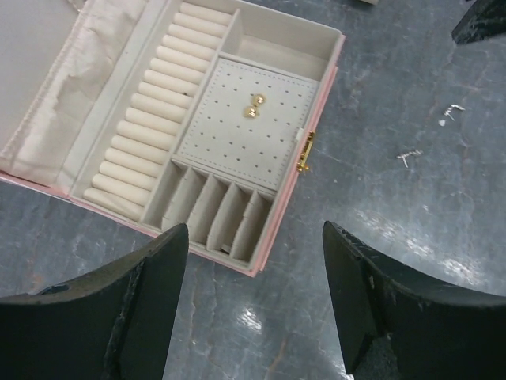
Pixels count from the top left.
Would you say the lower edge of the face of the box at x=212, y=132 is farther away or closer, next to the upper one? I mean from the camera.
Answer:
closer
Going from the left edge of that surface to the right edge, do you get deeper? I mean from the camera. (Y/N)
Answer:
N
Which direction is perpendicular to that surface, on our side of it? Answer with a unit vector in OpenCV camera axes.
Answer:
x=-0.15, y=-0.23, z=-0.96
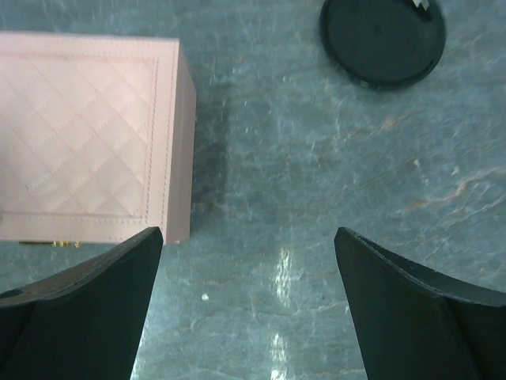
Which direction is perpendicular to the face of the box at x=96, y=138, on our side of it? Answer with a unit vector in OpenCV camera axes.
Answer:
x=0.02, y=-0.12, z=-0.99
